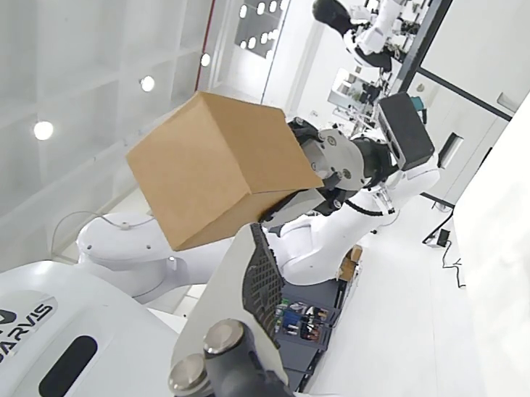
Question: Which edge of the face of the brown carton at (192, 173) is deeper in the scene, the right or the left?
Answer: The left edge

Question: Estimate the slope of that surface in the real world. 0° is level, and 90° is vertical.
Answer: 71°

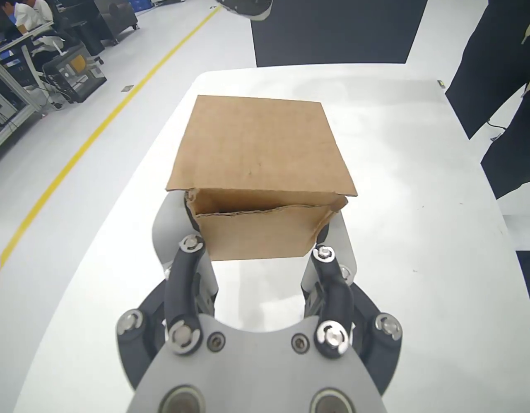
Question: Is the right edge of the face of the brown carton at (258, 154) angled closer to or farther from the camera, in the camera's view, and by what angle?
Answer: 5° farther from the camera

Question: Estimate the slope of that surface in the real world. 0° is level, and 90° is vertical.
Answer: 12°

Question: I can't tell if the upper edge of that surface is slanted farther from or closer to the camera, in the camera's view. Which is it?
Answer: Farther from the camera

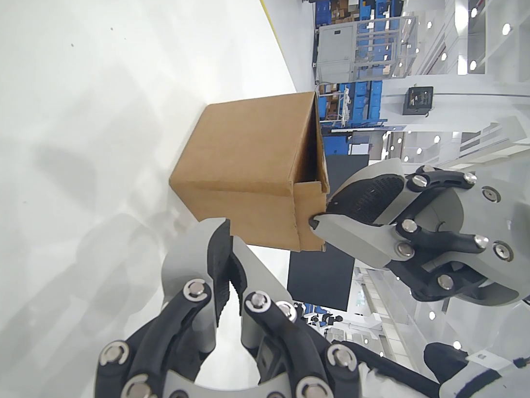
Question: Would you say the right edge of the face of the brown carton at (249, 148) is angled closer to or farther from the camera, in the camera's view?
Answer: Closer to the camera

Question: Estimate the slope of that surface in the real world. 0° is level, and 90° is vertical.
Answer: 84°

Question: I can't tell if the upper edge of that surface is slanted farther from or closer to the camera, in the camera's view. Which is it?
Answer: Farther from the camera

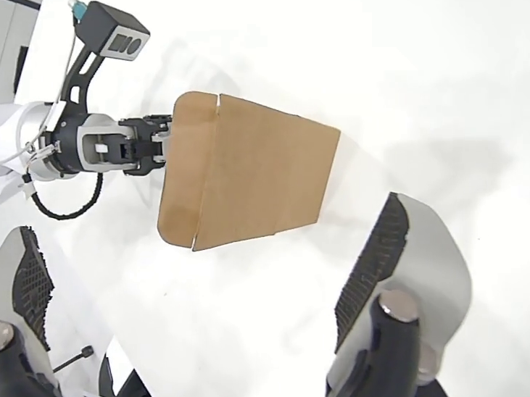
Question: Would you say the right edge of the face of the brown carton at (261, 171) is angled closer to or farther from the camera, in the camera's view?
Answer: Farther from the camera

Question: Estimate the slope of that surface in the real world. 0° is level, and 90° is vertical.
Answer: 89°

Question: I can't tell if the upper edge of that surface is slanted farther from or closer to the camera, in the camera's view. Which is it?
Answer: Closer to the camera

